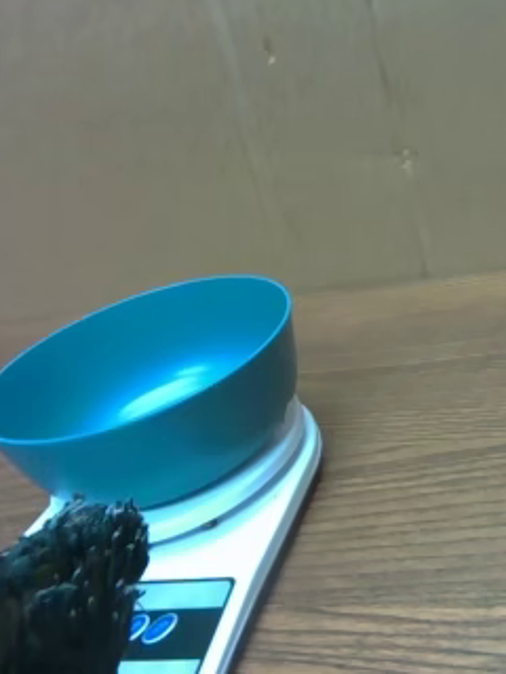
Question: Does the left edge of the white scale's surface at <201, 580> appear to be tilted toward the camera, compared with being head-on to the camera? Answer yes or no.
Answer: No.

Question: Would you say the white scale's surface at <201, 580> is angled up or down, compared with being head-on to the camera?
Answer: Up.

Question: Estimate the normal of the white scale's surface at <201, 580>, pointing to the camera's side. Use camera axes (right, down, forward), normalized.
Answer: (-0.32, -0.82, -0.48)

